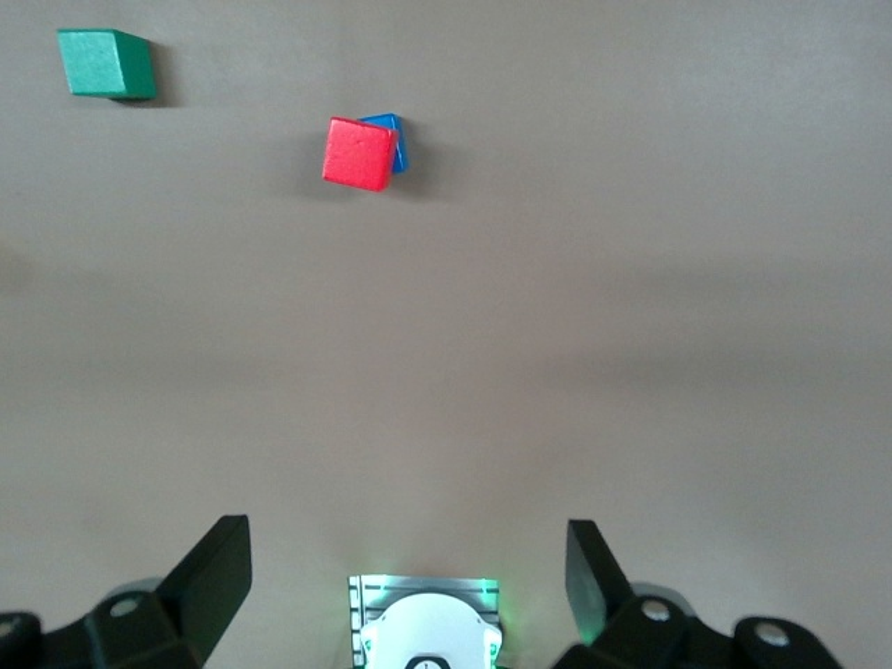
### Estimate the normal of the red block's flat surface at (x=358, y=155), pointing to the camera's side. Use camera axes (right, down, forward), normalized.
[0.00, 0.37, -0.93]

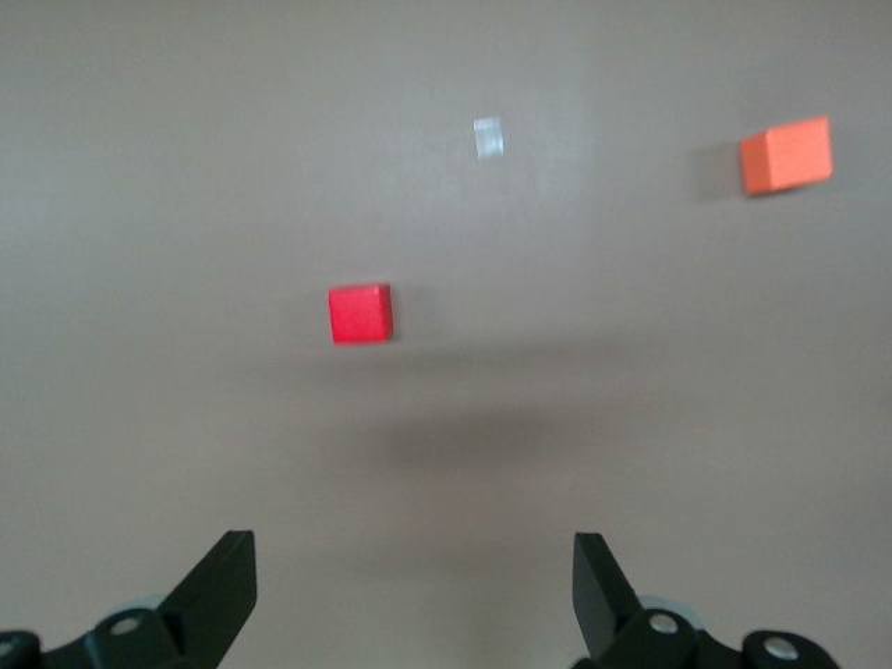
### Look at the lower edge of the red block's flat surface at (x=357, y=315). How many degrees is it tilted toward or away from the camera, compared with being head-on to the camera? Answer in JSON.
{"direction": "away", "degrees": 7}

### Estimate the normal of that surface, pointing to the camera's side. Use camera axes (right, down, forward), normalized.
[-0.07, 0.16, -0.98]

